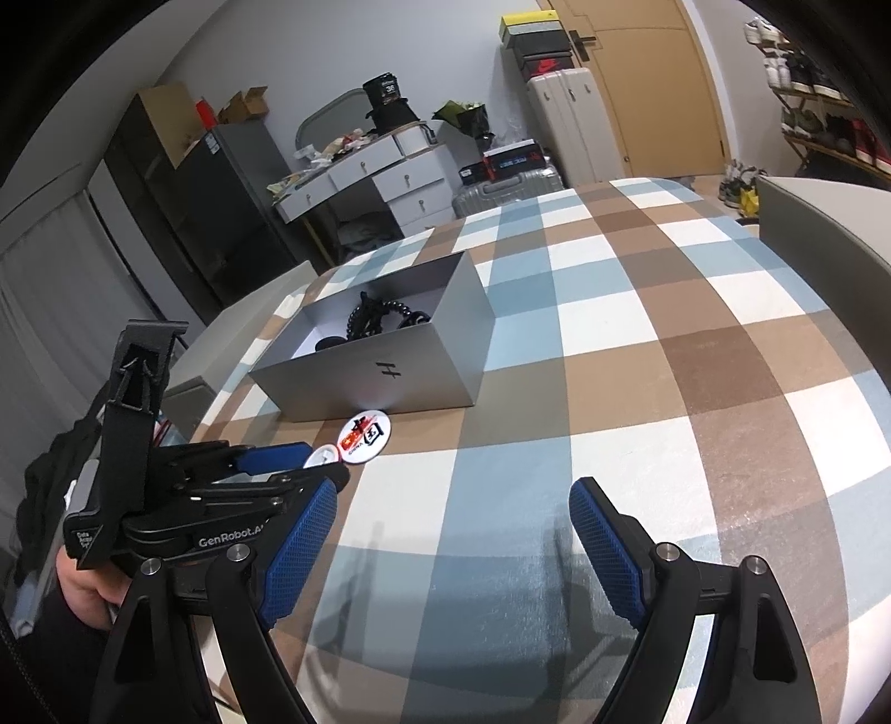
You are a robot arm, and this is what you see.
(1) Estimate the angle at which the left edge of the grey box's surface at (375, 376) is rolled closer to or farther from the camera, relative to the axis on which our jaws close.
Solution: farther by 13°
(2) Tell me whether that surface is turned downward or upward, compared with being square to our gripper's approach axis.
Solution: down
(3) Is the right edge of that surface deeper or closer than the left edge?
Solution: closer
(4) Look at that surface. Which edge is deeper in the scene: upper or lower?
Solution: lower
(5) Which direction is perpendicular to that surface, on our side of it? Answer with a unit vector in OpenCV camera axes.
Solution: (-0.24, 0.66, -0.71)
